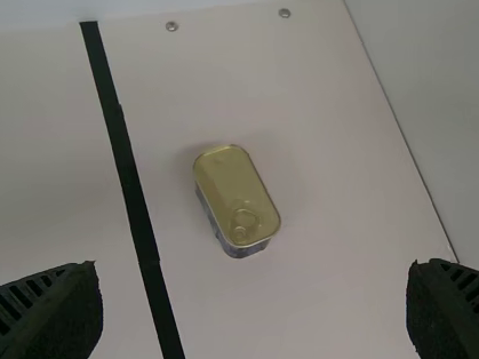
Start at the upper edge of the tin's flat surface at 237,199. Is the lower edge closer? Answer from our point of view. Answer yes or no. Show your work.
Normal (right, down, forward): x=0.07, y=-0.41, z=-0.91
Result: yes
